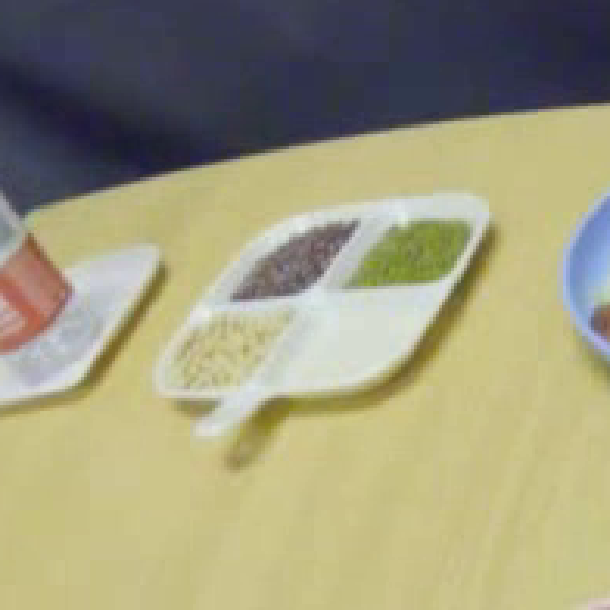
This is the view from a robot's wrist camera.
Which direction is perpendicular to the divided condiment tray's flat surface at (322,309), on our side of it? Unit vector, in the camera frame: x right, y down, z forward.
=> x=-0.40, y=-0.75, z=-0.52
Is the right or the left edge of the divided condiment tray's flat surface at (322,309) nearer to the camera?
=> Right
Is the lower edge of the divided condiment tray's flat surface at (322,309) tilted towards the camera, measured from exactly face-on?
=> Yes
